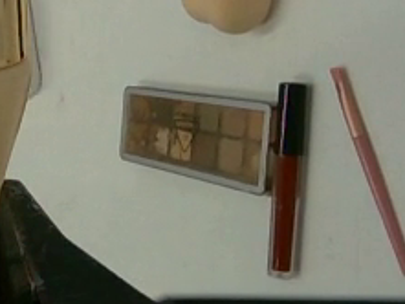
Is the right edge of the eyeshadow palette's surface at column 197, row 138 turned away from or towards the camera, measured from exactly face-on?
Towards.
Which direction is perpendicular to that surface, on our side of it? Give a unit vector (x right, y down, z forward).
x=-0.72, y=0.04, z=-0.70
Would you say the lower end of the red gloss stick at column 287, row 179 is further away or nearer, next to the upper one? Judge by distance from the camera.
Further away.
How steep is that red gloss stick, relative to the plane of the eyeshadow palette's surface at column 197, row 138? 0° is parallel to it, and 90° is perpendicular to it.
1 degree.
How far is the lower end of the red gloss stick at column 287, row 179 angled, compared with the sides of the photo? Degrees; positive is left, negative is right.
5
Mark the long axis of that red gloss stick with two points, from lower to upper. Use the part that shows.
column 279, row 277 and column 296, row 83
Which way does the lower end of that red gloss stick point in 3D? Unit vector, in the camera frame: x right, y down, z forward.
x=-0.09, y=0.99, z=0.12
